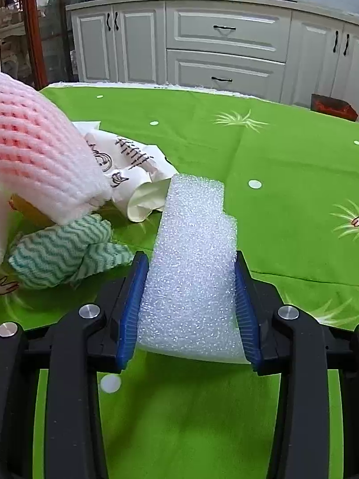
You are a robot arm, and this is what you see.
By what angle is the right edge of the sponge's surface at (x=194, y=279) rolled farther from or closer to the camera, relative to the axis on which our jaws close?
farther from the camera by 5°

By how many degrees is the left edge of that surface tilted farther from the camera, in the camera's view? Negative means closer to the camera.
-7

